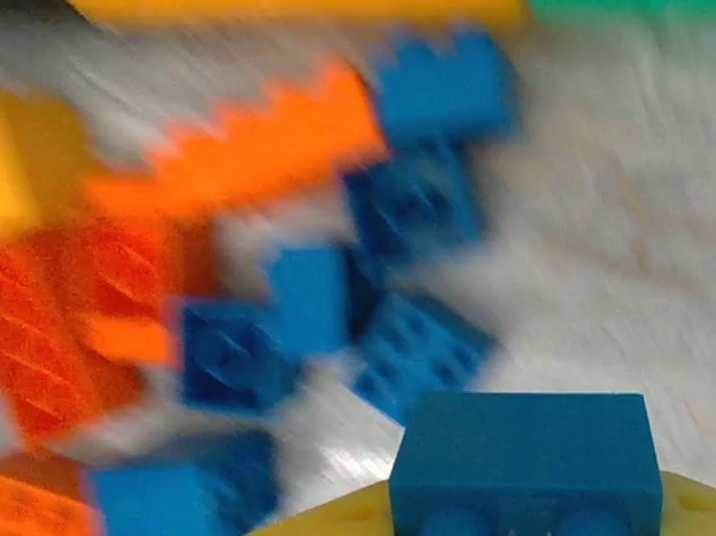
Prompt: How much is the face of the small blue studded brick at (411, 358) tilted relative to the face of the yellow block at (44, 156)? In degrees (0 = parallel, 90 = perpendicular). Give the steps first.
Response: Normal (right, down, forward): x=-0.35, y=0.05, z=-0.94
Other normal: x=0.84, y=-0.26, z=-0.48
Result: 82 deg

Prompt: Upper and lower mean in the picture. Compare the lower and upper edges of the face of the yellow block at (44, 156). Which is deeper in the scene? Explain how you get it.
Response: Normal (right, down, forward): x=0.84, y=-0.26, z=-0.48
Result: Upper

